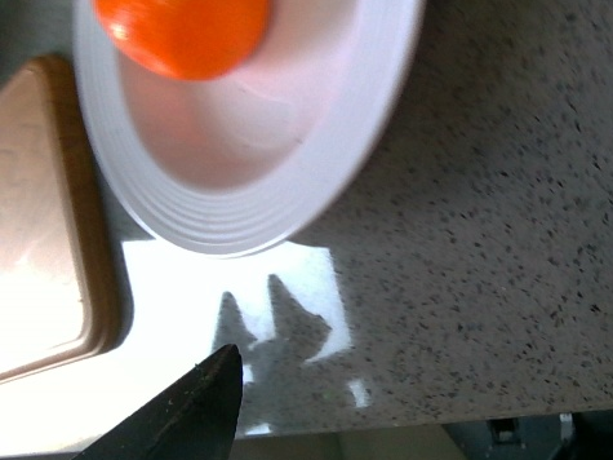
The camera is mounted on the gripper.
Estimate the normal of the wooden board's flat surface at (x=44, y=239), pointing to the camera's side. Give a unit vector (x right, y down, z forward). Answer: [-0.68, 0.06, -0.73]
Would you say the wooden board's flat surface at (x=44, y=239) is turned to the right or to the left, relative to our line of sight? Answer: to the left
